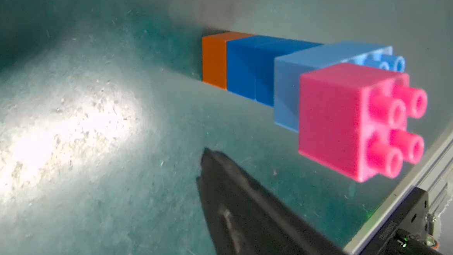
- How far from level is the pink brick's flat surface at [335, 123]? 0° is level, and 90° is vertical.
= 90 degrees
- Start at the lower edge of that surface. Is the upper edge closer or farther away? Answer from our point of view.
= Closer
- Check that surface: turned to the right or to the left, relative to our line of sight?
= Left
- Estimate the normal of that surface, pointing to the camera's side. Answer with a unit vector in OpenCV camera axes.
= x=-0.64, y=0.23, z=-0.73
